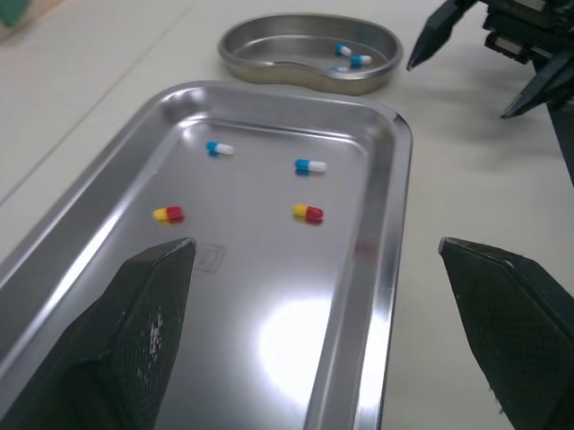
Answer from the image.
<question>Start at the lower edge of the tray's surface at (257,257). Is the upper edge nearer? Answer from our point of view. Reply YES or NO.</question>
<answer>NO</answer>
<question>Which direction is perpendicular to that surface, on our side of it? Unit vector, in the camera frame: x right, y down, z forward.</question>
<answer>(-0.06, -0.63, -0.78)</answer>
